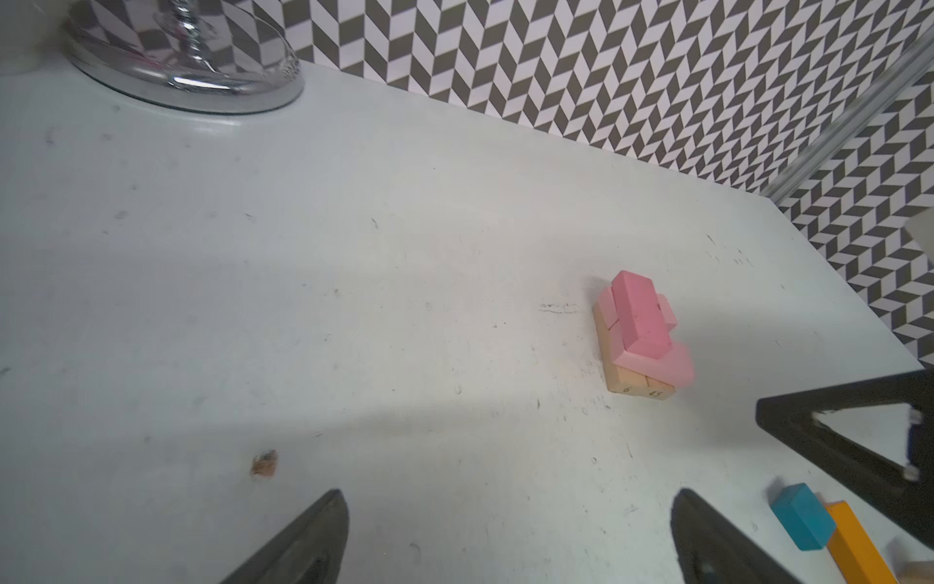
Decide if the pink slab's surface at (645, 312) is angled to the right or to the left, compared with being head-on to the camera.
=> Right.
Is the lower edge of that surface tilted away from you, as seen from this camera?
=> No.
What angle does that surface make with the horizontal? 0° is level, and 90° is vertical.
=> 1 deg.
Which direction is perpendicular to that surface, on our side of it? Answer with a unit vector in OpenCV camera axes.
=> (0.25, -0.62, -0.74)
